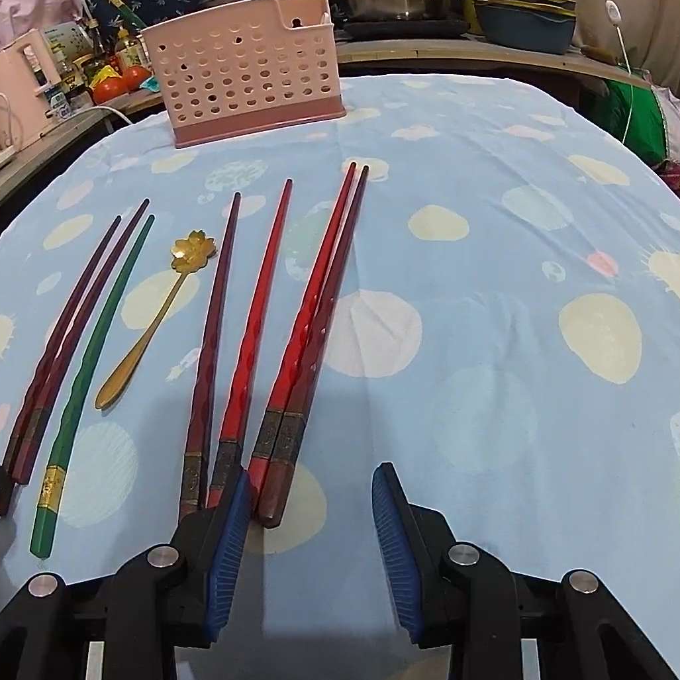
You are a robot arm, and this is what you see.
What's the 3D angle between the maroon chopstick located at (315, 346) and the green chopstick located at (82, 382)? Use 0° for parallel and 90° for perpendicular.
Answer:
16°
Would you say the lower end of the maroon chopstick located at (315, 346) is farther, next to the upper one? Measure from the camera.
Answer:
No
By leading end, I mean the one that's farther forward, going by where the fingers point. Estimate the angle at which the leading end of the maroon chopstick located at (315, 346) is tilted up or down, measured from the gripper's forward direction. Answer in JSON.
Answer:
{"direction": "up", "degrees": 39}
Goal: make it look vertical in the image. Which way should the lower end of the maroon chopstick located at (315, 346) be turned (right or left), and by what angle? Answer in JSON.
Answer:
{"turn": "right", "degrees": 16}
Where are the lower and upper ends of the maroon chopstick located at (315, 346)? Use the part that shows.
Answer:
(264, 527) and (367, 166)
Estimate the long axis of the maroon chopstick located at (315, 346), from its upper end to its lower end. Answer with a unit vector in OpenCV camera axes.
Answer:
(-0.18, 0.74, -0.65)
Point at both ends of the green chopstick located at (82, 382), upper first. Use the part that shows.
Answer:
(153, 215) and (38, 557)
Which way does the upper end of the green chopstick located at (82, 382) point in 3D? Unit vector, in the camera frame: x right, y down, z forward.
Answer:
(-0.09, -0.72, 0.68)
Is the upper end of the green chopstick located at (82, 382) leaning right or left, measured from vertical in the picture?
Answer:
Right
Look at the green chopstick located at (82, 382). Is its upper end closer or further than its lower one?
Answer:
Further
